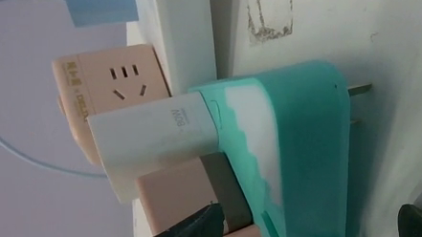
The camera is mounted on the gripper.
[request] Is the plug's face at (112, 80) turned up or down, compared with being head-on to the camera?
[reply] up
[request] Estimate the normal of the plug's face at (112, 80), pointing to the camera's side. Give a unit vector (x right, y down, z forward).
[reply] [0.11, -0.43, -0.89]
